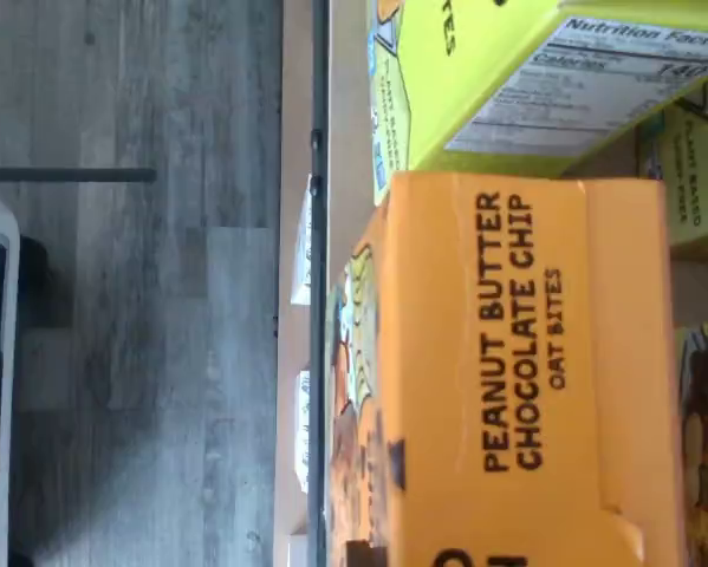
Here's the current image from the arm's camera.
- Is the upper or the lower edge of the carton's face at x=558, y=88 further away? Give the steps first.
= Normal (right, down, forward): (-0.01, 0.99, -0.15)
Result: Lower.
